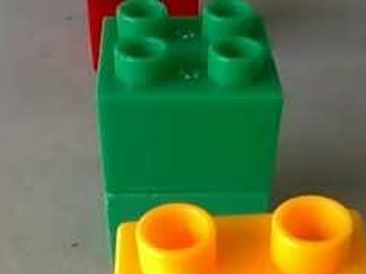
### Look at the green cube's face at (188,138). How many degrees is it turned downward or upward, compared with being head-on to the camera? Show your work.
Normal (right, down, forward): (-0.07, 0.57, -0.82)
Result: 35 degrees down

